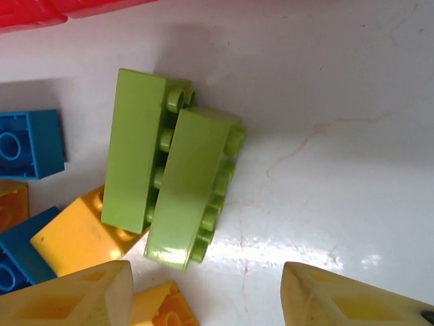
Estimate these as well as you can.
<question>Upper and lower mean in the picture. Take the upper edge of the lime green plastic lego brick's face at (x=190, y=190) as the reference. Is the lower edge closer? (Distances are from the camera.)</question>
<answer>no</answer>
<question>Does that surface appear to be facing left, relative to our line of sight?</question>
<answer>yes</answer>
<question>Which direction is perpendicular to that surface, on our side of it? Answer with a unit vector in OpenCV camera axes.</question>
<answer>[-0.17, 0.21, -0.96]</answer>
